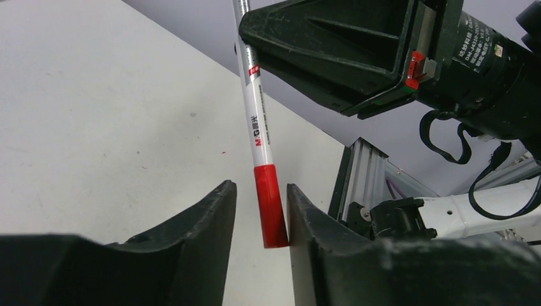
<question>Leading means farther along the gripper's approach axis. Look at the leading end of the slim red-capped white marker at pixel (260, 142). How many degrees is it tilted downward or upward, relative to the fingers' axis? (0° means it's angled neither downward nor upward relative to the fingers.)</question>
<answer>31 deg upward</answer>
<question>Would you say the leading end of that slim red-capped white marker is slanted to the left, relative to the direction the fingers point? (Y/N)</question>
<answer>Y</answer>
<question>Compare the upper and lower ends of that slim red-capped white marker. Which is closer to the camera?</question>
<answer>the lower end</answer>
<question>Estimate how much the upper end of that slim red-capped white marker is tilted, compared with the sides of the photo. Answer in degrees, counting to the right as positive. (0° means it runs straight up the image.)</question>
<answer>-9</answer>
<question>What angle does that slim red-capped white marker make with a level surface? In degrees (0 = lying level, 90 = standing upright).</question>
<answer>22 deg</answer>
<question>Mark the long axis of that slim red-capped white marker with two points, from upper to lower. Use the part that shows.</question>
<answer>(243, 32) and (275, 247)</answer>
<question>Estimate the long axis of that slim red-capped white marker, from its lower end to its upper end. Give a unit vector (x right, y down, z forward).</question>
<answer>x=-0.15, y=-0.98, z=0.15</answer>
